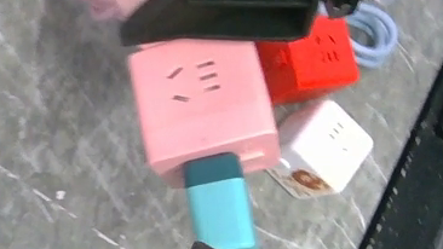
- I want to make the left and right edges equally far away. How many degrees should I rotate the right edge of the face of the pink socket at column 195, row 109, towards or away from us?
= Turn it away from us by 8 deg.
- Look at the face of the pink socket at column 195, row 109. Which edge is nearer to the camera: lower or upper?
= The lower edge.
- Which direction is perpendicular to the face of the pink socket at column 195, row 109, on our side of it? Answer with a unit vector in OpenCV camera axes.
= [-0.09, -0.28, -0.96]
